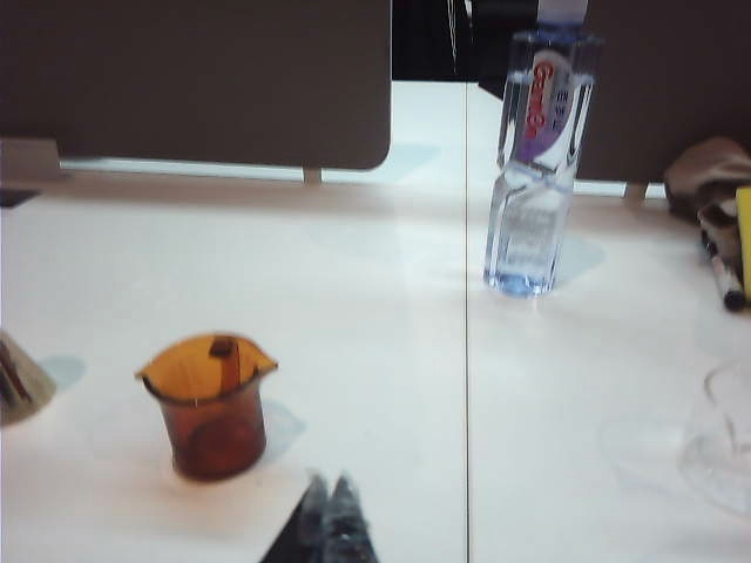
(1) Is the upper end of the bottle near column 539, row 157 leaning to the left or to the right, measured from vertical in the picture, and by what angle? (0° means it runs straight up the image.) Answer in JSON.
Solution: {"direction": "right", "degrees": 9}
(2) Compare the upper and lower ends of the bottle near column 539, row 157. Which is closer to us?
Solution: Upper
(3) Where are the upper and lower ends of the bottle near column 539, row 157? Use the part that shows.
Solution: column 564, row 0 and column 517, row 295
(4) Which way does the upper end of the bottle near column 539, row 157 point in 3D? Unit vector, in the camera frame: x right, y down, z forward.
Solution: x=0.00, y=-0.86, z=-0.50
